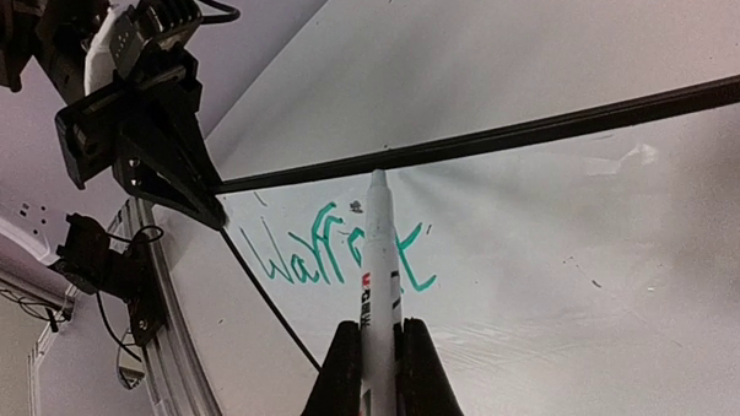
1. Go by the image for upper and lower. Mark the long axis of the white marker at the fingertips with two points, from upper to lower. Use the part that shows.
(381, 171) and (378, 415)
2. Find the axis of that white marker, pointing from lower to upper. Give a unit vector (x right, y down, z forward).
x=0.03, y=-0.67, z=0.74
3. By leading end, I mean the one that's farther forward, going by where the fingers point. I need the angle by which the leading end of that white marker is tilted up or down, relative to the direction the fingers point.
up by 4 degrees
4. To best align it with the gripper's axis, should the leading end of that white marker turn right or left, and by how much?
0 degrees
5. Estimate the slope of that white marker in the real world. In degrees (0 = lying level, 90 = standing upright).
17 degrees
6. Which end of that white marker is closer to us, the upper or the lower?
lower
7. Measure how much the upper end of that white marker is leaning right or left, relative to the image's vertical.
right by 1 degree
